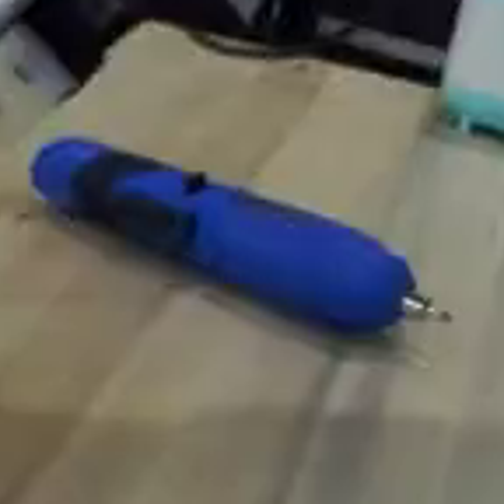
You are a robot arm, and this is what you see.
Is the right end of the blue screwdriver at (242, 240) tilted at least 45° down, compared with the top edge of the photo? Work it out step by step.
Ends: right (448, 318); left (34, 162)
Result: No
